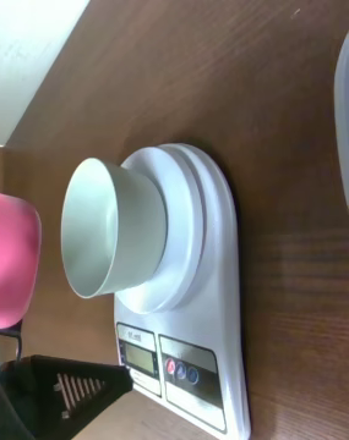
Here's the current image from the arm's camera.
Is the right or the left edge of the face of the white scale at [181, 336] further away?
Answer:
the left edge
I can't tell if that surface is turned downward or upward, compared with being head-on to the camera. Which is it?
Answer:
downward
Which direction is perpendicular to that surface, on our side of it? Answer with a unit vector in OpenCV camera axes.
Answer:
(-0.82, 0.08, -0.56)
